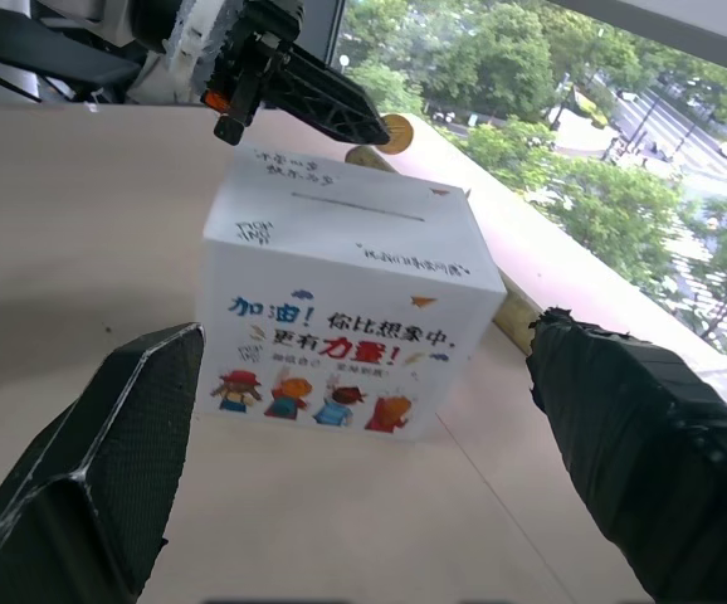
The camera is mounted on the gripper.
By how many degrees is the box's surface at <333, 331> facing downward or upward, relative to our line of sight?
40 degrees down
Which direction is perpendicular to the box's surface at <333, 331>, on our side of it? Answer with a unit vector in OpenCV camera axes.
[0.08, 0.59, -0.80]
